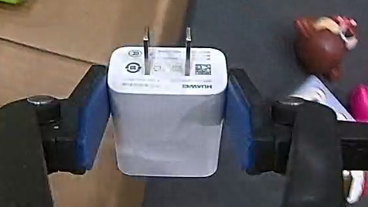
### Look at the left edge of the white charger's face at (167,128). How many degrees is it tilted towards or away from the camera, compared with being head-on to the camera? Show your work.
Normal (right, down, forward): x=0.00, y=0.73, z=-0.68
Result: 3 deg away

